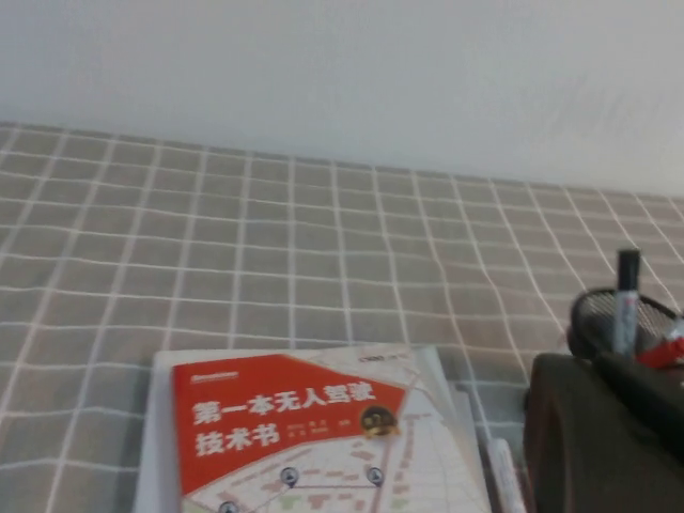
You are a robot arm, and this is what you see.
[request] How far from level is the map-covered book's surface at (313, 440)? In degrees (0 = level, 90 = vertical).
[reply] 2 degrees
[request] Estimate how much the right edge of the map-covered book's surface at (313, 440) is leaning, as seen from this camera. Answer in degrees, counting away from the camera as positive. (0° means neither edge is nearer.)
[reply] 8
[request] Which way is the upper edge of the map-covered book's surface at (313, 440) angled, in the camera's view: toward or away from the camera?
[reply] away
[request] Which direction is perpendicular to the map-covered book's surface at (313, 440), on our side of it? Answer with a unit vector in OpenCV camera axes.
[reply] [0.14, -0.77, -0.63]
